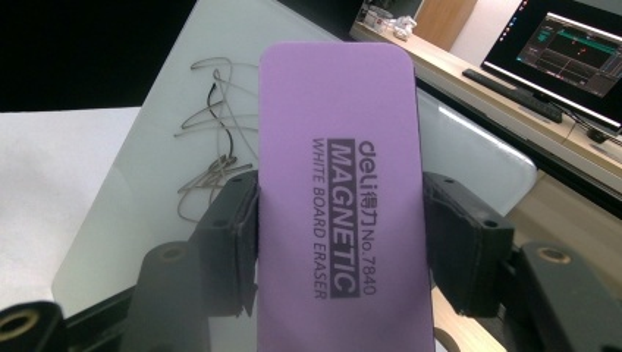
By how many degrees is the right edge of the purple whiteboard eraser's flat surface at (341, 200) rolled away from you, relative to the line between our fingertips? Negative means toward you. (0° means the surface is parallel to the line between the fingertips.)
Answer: -2
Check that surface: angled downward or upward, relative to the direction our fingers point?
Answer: upward
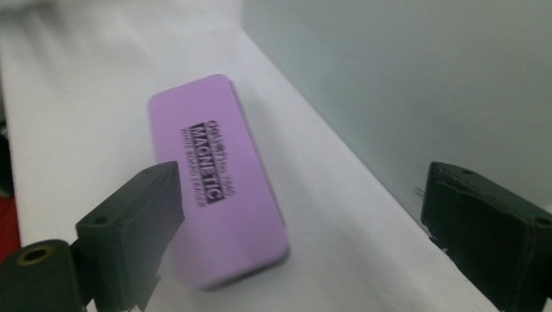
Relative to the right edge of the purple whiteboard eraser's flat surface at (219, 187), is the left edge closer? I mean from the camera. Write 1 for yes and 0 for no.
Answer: 0
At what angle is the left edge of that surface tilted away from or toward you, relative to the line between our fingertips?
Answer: away from me by 6°
